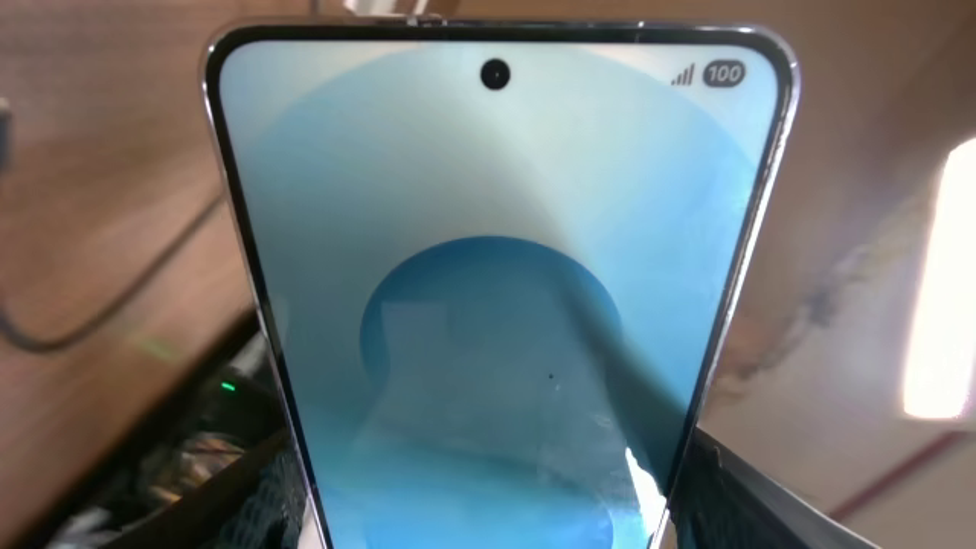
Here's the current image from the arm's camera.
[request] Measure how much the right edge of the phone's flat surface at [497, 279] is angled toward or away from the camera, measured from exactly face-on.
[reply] 0°.
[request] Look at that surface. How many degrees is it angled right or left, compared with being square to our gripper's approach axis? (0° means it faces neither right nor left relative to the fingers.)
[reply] Left by 1°.
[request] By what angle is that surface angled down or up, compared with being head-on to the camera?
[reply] Down by 25°.
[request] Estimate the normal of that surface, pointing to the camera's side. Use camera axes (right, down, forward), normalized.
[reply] x=-0.02, y=0.42, z=-0.91
